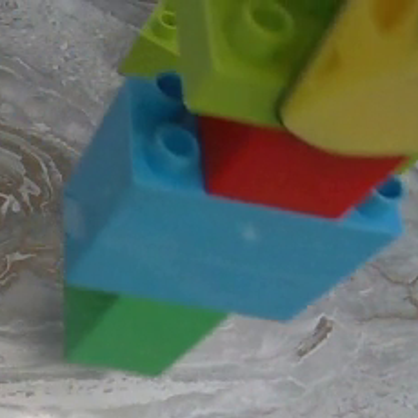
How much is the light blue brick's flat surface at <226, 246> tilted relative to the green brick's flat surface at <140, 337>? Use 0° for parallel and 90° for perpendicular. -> 5 degrees
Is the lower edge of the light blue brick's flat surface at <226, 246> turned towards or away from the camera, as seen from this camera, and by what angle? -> away from the camera by 51 degrees
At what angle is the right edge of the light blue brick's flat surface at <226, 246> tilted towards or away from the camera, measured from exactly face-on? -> away from the camera by 5 degrees
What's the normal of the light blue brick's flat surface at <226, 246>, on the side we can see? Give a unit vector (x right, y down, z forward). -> (0.05, 0.75, -0.66)
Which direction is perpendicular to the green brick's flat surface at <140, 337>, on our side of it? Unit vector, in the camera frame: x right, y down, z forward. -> (0.03, 0.80, -0.60)
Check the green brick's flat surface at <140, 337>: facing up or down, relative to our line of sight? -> down
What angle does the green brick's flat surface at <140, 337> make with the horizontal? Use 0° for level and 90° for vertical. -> 85 degrees
